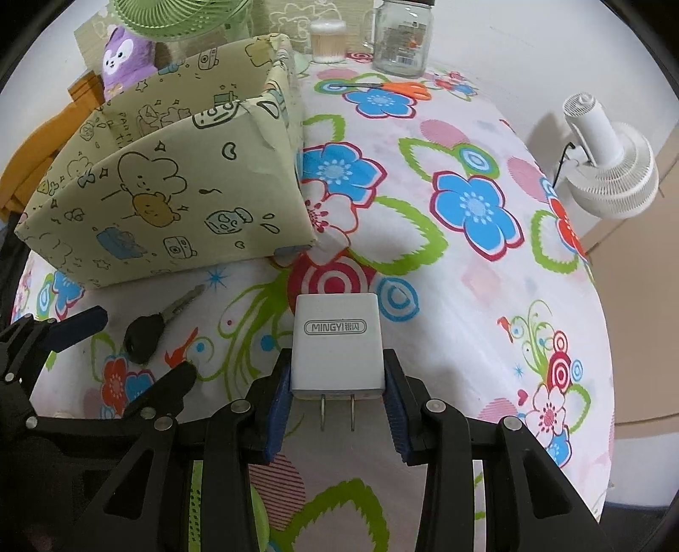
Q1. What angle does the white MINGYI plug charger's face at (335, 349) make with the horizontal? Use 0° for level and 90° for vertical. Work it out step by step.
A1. Normal (right, down, forward): x=0.00, y=-0.53, z=-0.85
Up: x=0.00, y=-0.43, z=-0.90
Result: 7 deg

